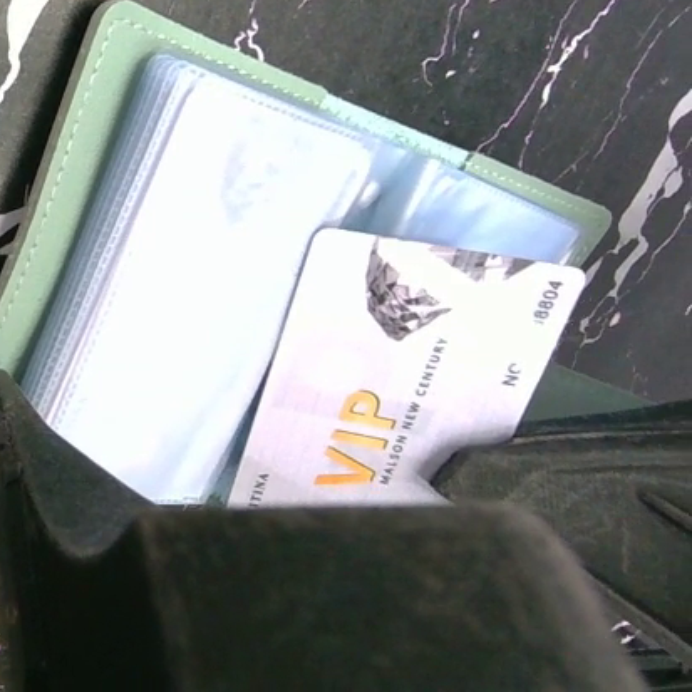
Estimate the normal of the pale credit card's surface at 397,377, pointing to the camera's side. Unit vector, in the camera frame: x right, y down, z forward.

[0.26, 0.41, -0.87]

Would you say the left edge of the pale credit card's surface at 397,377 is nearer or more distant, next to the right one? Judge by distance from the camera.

Nearer.

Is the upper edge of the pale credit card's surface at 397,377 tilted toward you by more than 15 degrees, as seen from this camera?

Yes.

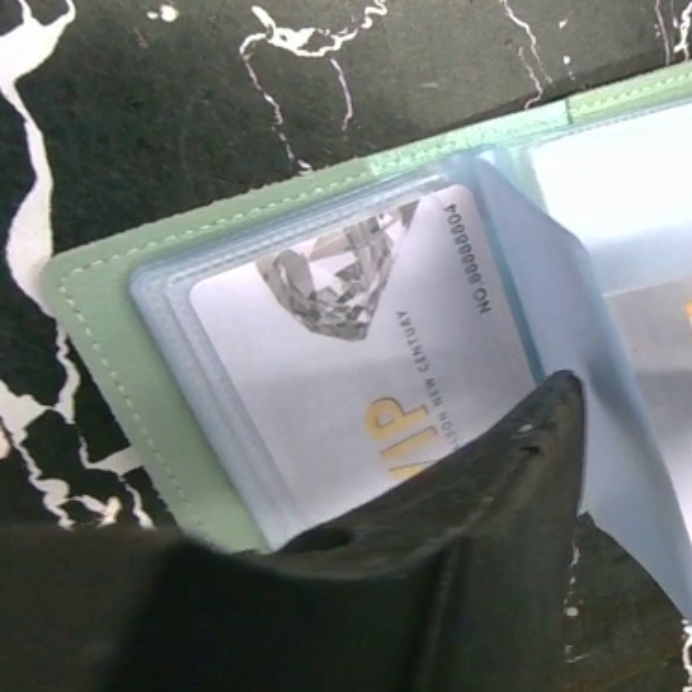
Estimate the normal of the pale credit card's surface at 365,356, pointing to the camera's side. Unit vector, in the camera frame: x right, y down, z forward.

[0.21, 0.33, -0.92]

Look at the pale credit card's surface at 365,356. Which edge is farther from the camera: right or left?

Right.

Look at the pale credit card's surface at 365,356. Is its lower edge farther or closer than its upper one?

Farther.

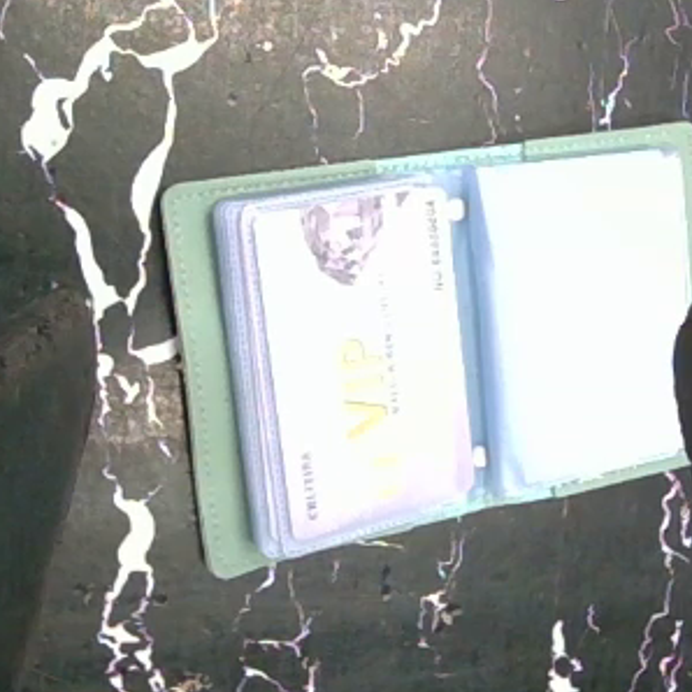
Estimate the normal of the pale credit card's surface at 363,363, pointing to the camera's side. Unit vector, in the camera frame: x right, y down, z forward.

[0.35, 0.19, -0.92]

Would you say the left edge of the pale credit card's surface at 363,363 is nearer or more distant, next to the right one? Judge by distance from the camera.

Nearer.

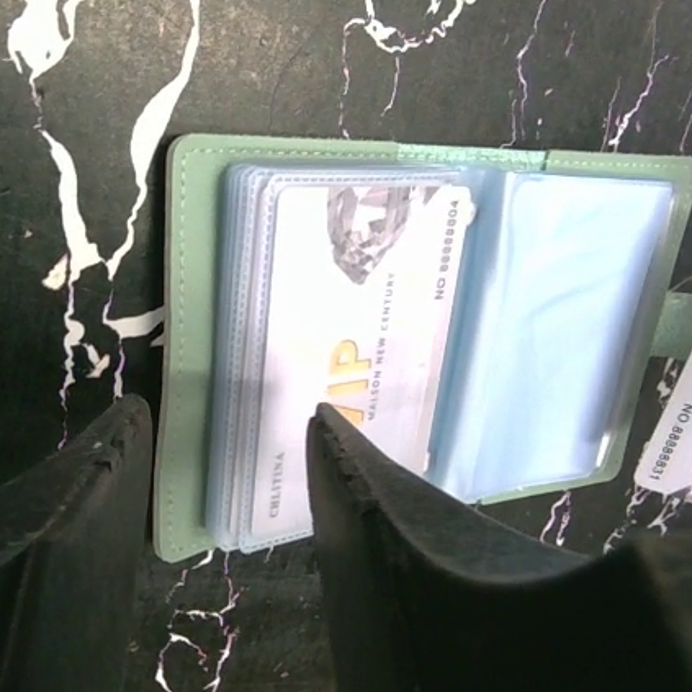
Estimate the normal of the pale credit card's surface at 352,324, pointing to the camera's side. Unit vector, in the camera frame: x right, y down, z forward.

[0.55, 0.34, -0.76]

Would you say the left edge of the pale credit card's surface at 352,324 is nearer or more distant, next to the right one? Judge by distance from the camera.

Nearer.

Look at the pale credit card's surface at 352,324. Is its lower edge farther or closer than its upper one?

Farther.

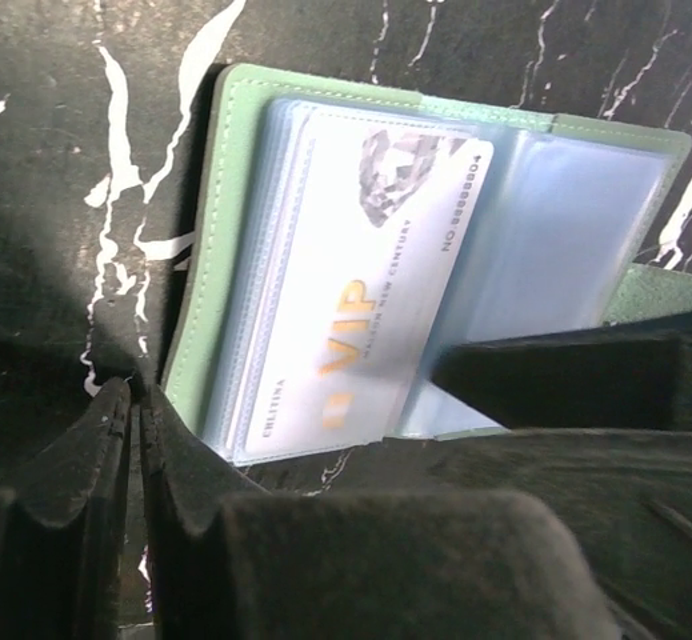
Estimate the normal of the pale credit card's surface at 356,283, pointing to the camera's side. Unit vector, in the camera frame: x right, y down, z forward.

[0.62, 0.40, -0.67]

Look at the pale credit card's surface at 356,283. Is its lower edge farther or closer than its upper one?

Farther.

